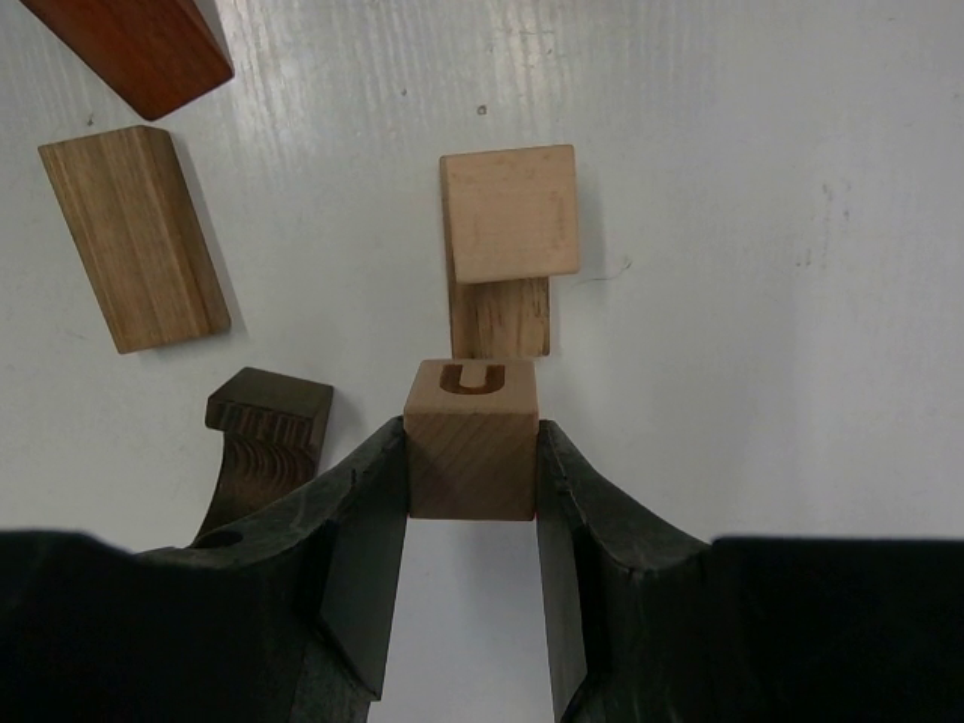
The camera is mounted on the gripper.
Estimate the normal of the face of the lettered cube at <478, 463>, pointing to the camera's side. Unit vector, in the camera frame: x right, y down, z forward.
[-0.03, 0.38, -0.92]
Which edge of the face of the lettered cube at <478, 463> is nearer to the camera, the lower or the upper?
upper
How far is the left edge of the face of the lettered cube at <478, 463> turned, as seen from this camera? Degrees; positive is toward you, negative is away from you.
-2
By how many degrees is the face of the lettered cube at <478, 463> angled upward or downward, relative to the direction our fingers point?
28 deg up
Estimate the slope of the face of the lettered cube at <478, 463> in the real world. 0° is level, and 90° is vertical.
7 deg
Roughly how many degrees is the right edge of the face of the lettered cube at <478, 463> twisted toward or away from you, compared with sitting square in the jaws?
0 deg
